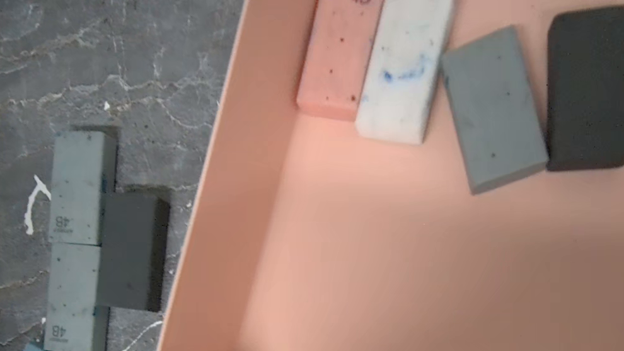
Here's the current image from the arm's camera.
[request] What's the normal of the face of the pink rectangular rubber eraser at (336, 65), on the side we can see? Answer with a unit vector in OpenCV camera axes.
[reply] x=-0.23, y=-0.36, z=-0.90
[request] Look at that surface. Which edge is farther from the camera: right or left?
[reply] Left.
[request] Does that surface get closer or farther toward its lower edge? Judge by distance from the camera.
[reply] Closer.
